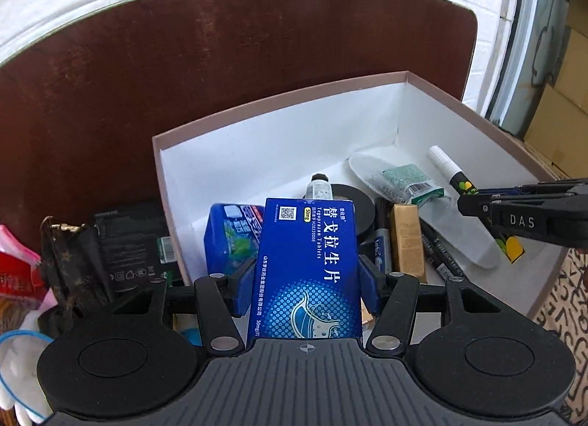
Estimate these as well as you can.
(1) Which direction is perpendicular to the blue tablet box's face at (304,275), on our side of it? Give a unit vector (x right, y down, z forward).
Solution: x=-0.02, y=-0.60, z=-0.80
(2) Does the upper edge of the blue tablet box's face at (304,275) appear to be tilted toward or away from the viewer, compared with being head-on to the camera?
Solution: Away.
